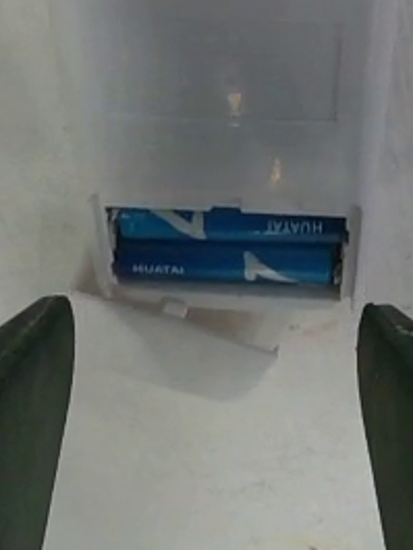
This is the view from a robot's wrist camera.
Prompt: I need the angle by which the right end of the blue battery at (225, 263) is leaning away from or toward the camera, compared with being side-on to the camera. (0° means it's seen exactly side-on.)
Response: Toward by 7 deg

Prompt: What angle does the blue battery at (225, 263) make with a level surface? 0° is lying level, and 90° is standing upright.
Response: 0 deg

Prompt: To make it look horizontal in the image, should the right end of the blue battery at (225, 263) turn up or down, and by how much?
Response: Turn it up by 2 deg

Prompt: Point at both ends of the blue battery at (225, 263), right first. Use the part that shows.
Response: (335, 267) and (114, 260)

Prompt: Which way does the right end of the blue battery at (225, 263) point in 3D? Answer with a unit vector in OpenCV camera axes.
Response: x=0.99, y=0.03, z=-0.13

